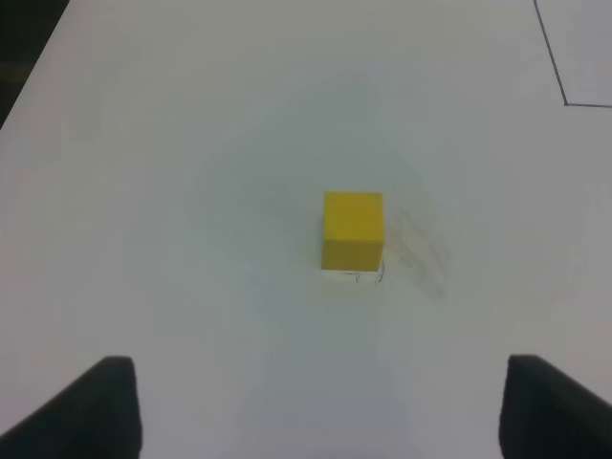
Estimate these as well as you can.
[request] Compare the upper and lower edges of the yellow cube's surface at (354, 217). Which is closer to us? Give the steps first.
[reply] Normal (right, down, forward): (-0.03, -0.55, -0.84)
Result: lower
